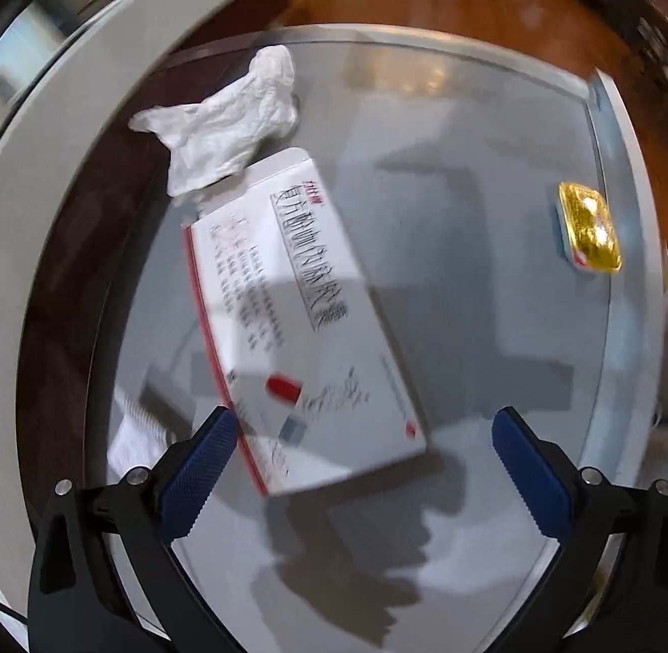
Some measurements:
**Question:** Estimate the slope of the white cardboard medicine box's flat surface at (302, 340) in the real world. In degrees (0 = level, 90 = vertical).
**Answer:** 5 deg.

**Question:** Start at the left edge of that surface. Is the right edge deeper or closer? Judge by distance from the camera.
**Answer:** Closer.

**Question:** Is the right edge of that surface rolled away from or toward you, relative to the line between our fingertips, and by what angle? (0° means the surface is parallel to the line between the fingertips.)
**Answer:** 0 deg.

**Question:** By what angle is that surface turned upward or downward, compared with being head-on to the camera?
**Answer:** 5 deg upward.

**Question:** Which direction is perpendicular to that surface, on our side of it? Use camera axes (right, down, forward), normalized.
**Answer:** x=-0.08, y=-0.13, z=-0.99

